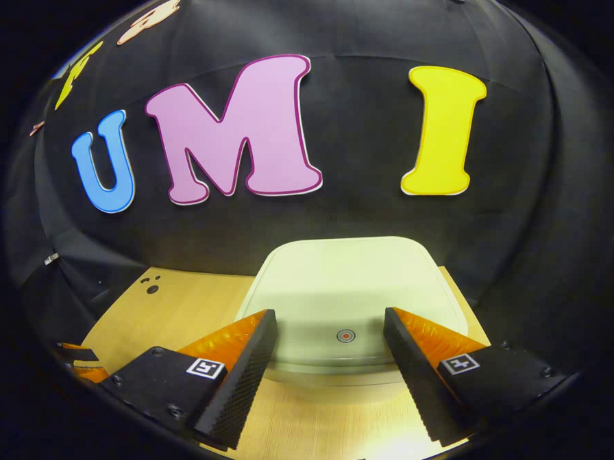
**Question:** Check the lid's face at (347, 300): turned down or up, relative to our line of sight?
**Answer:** up

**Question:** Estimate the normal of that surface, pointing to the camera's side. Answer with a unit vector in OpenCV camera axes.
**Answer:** (-0.12, -0.87, -0.49)

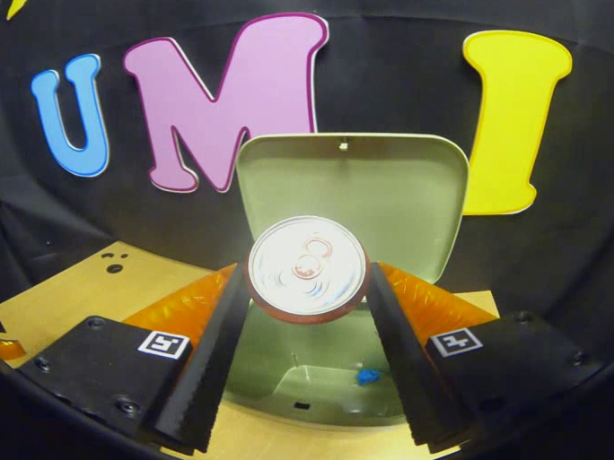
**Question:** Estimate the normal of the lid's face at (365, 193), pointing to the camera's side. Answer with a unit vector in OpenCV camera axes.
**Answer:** (-0.28, 0.62, -0.73)

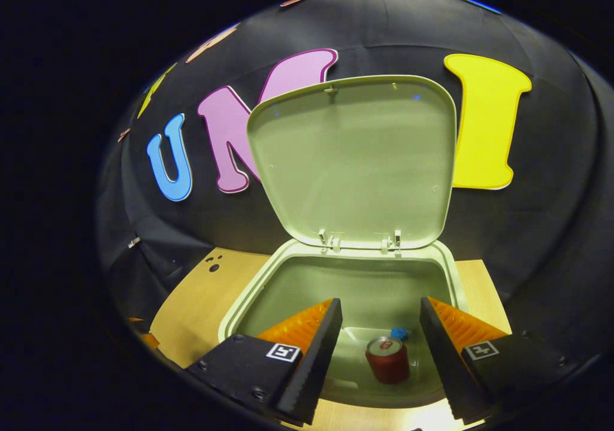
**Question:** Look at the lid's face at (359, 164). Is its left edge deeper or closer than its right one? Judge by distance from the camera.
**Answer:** deeper

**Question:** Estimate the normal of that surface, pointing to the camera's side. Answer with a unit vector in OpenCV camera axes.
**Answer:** (-0.39, 0.58, -0.71)

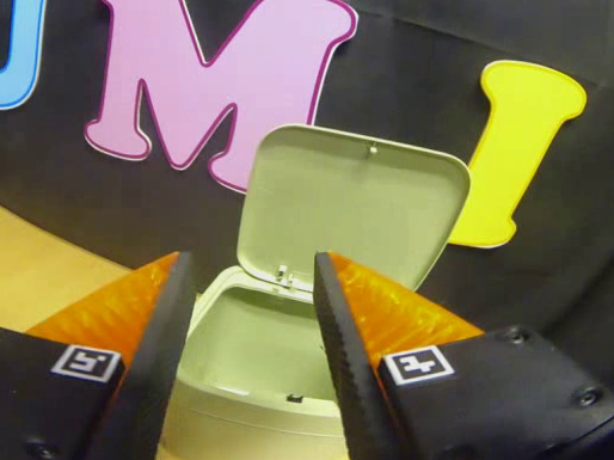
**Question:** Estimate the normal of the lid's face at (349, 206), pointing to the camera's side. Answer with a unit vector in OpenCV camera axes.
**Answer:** (-0.17, 0.54, -0.82)

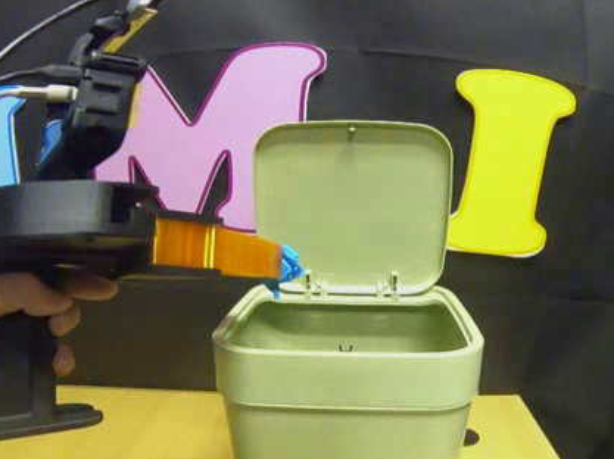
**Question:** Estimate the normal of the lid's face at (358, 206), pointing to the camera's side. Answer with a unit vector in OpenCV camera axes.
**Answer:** (-0.12, 0.23, -0.97)

